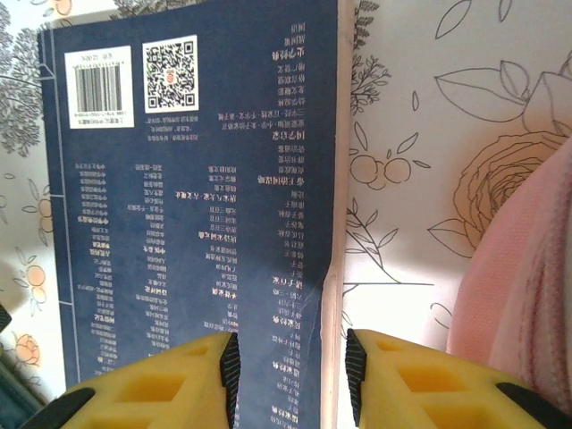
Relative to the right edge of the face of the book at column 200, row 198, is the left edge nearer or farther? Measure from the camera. Farther
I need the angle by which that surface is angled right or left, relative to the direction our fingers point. 22° left
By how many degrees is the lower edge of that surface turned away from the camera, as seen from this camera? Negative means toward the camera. 7
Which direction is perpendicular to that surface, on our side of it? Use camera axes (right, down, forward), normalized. x=-0.37, y=0.13, z=-0.92
